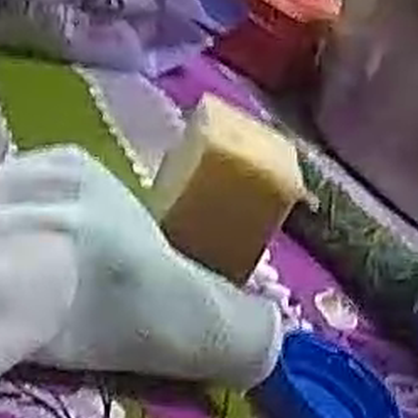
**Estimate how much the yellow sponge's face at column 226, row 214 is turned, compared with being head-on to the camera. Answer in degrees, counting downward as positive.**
28

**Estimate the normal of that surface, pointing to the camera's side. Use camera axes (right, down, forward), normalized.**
(-0.05, 0.46, -0.88)

